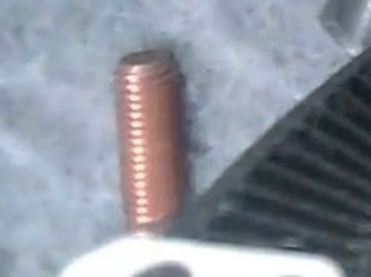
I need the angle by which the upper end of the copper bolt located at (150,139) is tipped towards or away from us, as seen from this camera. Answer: 20 degrees towards
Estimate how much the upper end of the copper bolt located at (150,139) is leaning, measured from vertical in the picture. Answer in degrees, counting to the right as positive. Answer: -4
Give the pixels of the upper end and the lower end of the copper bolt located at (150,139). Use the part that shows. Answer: (145,50) and (157,231)
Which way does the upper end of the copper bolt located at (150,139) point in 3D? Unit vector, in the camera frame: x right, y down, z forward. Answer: (-0.11, -0.93, -0.34)
